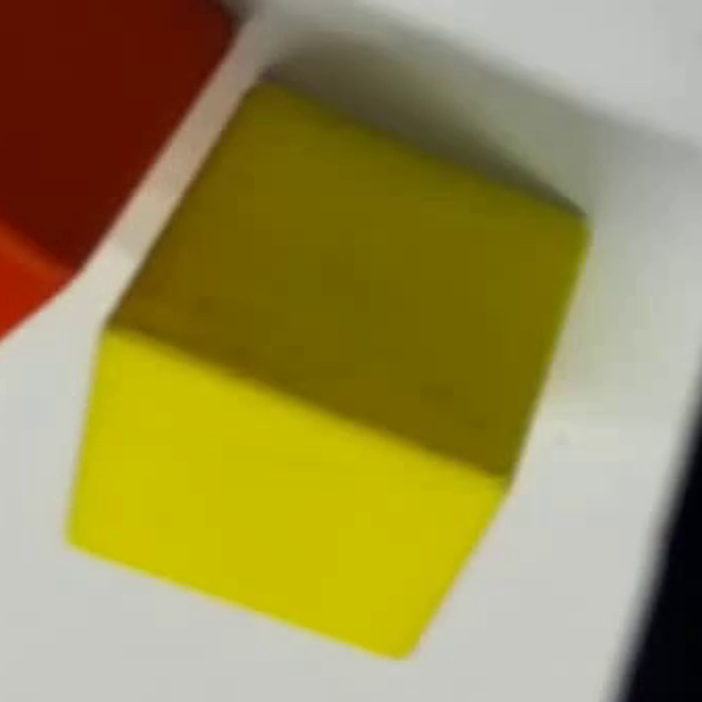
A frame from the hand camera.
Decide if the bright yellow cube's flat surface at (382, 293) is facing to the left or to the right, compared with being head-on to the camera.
to the right

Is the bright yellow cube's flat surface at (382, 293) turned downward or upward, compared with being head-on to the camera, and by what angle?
41° upward

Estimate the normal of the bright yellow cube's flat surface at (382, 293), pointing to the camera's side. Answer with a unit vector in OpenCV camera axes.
[0.22, -0.61, -0.76]

